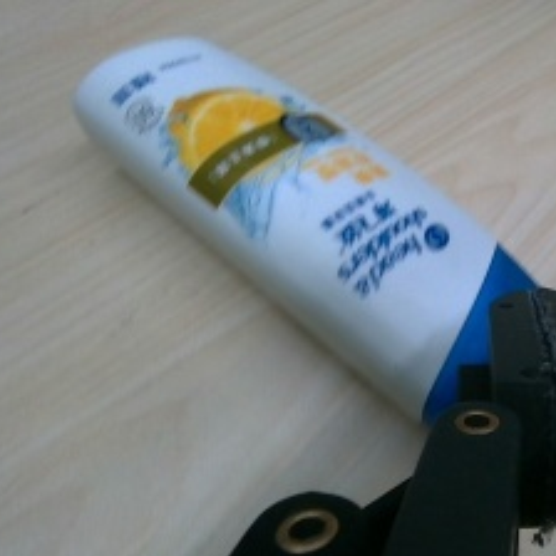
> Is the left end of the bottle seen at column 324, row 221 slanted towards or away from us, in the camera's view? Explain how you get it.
Ends: left column 111, row 50; right column 490, row 354
Axis, right to left (right, down, forward): x=-0.63, y=-0.58, z=0.52
Result: away
